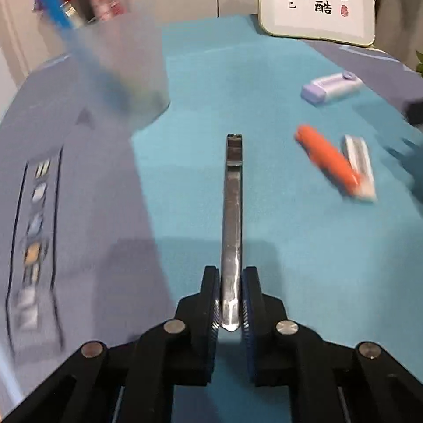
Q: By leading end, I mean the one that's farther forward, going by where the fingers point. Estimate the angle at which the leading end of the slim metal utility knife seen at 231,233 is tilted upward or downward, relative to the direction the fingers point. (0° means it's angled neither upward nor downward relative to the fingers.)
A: 40° upward
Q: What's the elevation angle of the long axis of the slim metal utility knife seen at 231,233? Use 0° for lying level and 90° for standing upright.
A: 2°
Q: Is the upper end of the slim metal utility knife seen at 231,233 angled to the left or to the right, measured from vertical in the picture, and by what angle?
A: 1° to the right
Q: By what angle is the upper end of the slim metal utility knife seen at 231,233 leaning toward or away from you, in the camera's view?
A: 33° away from me
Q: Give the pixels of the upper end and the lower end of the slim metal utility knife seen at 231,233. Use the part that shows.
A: 234,134 and 229,331
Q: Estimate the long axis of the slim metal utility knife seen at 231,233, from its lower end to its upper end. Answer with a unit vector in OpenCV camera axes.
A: x=0.06, y=-0.84, z=0.55
